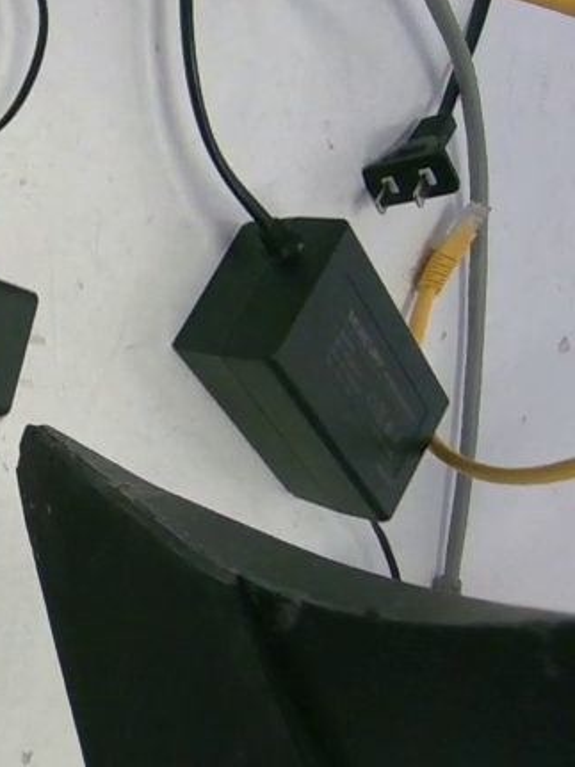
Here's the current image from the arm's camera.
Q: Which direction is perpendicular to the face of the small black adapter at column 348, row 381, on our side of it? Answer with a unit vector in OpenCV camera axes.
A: (0.85, 0.16, -0.51)
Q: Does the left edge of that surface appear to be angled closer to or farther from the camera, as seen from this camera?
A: closer
